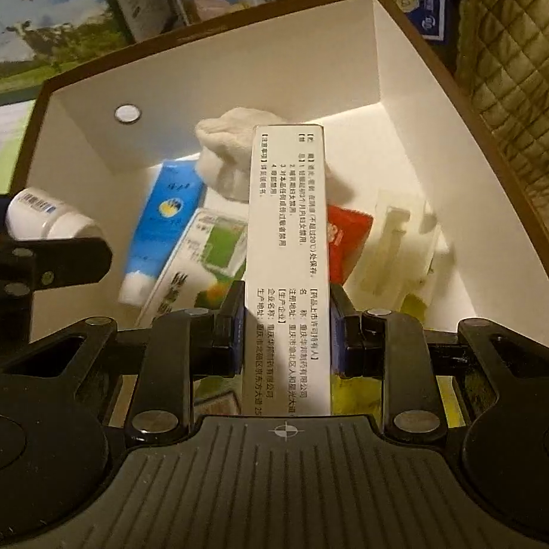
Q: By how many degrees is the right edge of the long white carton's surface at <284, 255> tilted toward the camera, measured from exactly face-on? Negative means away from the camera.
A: 4
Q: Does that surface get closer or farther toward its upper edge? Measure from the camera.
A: farther
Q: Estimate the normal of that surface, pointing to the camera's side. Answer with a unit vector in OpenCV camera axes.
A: [-0.08, -0.32, -0.94]
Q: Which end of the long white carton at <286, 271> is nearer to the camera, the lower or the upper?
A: the lower end
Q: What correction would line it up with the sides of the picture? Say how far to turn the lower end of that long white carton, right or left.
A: turn it right by 2°
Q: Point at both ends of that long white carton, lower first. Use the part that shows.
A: <280, 416> and <291, 124>
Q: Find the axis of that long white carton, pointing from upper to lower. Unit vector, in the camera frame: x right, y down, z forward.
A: [-0.05, 0.95, -0.31]
